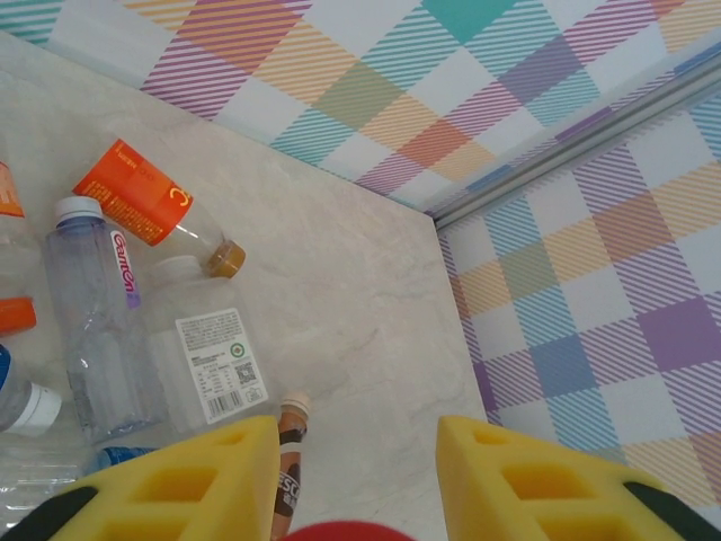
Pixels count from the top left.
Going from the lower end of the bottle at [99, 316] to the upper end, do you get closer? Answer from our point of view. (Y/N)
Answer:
N
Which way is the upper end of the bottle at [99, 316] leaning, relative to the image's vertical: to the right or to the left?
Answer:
Left.
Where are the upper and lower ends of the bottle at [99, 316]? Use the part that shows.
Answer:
[75, 197] and [124, 435]
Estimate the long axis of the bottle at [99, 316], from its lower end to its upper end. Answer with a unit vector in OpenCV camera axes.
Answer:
(-0.28, -0.95, 0.14)
